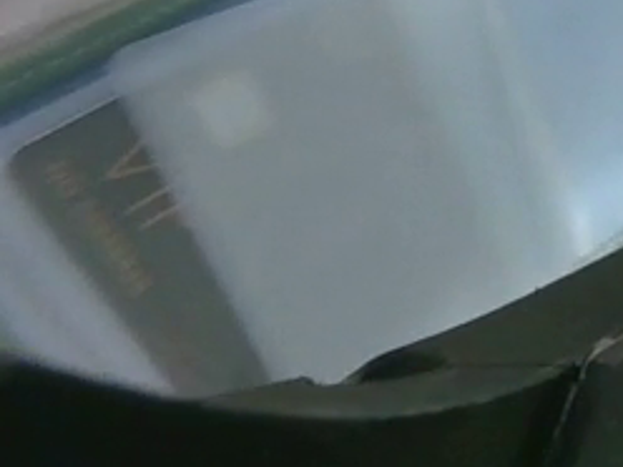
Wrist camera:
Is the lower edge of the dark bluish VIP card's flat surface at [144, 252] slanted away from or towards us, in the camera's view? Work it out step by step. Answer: Normal (right, down, forward): [0.45, 0.36, -0.82]
Result: Away from us
